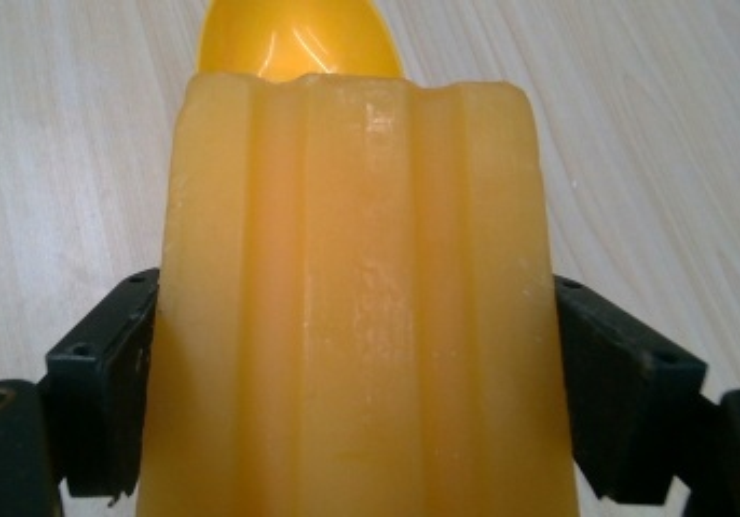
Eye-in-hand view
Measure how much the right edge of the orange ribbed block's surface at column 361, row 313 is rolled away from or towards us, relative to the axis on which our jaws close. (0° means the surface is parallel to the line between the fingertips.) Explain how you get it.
Normal (right, down, forward): x=0.15, y=-0.21, z=-0.97
Line between the fingertips: x=0.99, y=0.01, z=0.16
Result: 0 degrees.
